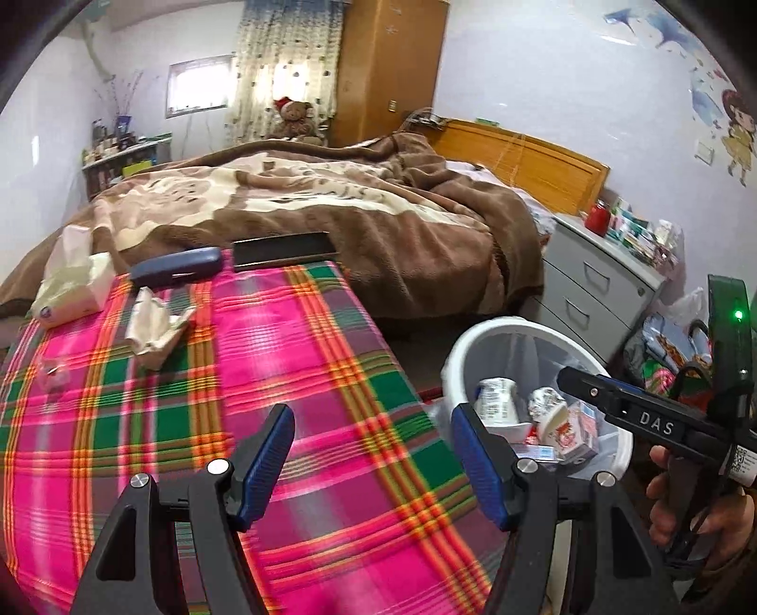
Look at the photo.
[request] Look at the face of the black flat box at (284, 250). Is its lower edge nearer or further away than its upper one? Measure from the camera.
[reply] nearer
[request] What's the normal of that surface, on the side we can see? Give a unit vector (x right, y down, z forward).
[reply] [0.18, -0.74, -0.65]
